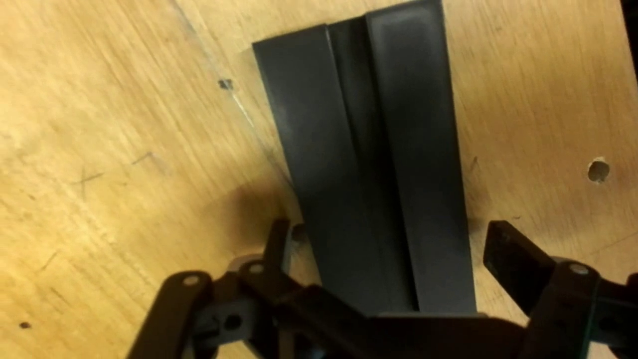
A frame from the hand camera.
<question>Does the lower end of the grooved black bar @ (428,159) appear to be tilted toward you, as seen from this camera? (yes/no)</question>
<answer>No.</answer>
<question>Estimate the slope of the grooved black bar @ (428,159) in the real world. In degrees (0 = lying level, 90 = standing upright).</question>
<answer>0°.</answer>
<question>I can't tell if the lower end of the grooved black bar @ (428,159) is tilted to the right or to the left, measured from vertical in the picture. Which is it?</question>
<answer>To the right.</answer>
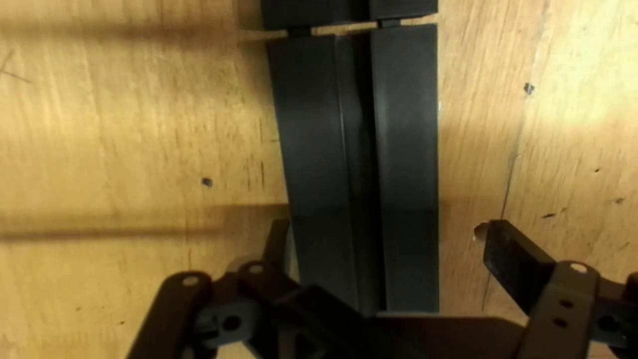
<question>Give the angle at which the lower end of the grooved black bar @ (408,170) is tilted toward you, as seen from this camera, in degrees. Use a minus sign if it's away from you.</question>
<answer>-22</answer>
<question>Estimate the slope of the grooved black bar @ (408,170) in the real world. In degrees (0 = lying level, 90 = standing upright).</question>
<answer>1°.</answer>
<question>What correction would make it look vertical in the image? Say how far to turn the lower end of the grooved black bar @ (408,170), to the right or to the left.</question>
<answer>Turn it 2° to the left.</answer>
